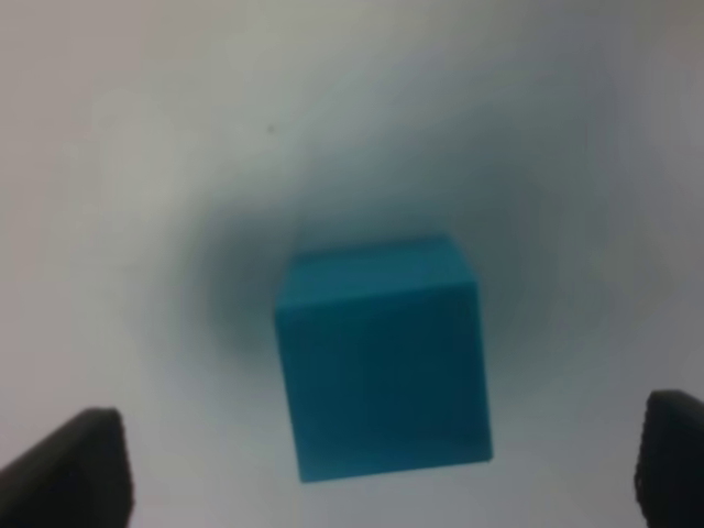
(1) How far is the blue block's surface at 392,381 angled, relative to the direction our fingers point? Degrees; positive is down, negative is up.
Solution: -13
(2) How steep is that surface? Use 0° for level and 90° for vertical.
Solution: 3 deg
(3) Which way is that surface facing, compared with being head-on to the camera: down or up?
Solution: Down
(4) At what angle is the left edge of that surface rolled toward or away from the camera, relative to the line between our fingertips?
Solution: 1 deg away
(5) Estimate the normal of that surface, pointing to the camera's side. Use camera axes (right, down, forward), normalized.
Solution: (-0.01, 0.15, -0.99)
